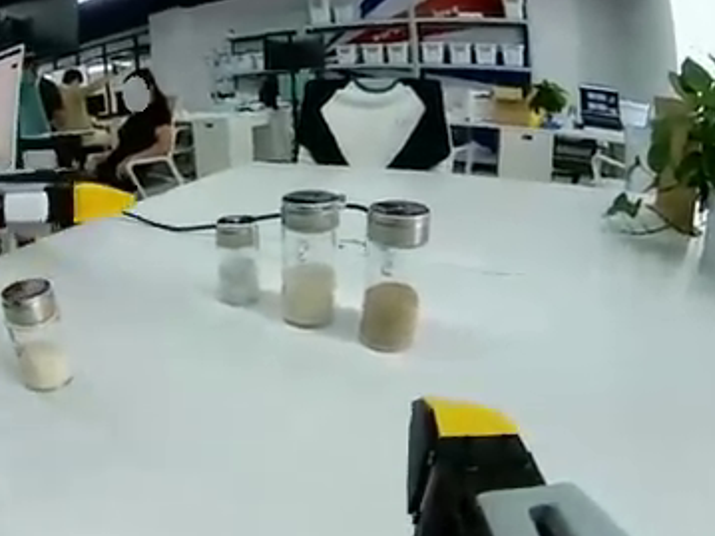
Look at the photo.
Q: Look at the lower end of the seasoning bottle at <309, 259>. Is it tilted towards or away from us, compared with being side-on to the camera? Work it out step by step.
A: Ends: lower <305, 327>; upper <311, 190>
Axis, upper to lower (right, down, forward): [-0.08, 0.91, 0.42]
Result: away
